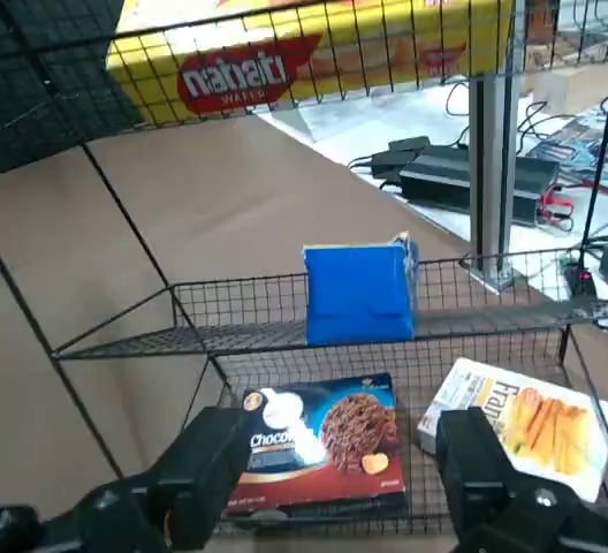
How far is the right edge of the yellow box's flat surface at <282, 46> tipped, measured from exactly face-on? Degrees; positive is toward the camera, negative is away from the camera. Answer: 8
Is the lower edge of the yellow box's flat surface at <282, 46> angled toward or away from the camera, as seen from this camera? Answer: Away.
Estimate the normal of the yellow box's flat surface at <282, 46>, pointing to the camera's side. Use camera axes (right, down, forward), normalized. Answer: (-0.07, 0.82, -0.57)
